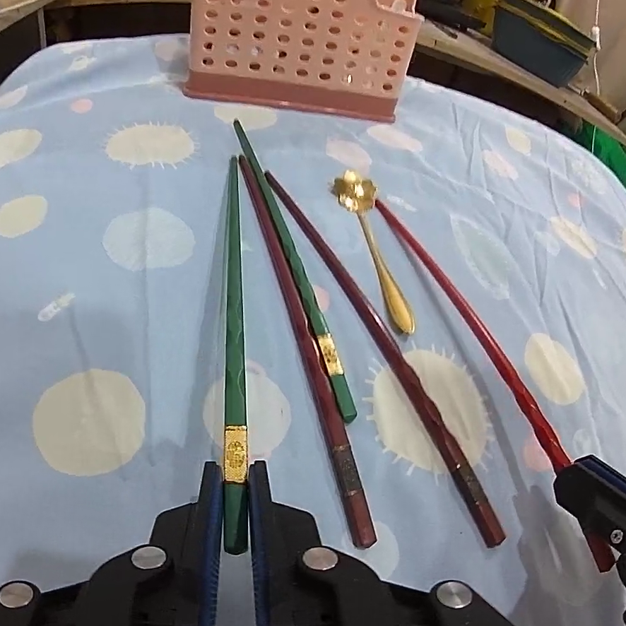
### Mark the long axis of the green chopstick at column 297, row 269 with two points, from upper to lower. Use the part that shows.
column 235, row 120 and column 352, row 422

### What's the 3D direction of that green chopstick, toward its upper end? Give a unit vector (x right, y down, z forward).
x=-0.29, y=-0.78, z=0.56

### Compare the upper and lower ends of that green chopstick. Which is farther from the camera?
upper

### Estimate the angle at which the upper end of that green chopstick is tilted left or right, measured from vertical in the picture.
left by 21°

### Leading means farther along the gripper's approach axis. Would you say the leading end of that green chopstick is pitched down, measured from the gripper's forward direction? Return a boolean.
false

